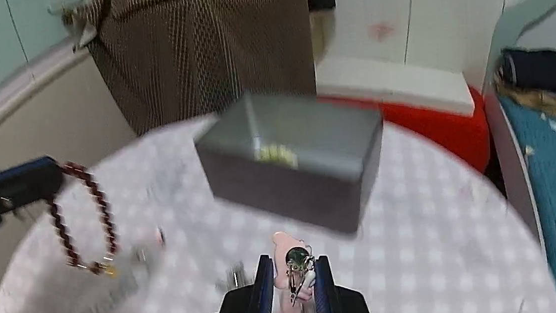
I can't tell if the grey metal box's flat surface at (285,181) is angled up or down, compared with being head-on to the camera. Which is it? Down.
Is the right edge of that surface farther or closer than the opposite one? Closer.
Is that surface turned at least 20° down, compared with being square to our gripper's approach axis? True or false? True.
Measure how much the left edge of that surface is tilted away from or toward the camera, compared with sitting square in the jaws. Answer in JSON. {"direction": "away", "degrees": 23}
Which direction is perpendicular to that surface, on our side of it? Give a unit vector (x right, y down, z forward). x=-0.43, y=0.61, z=-0.67
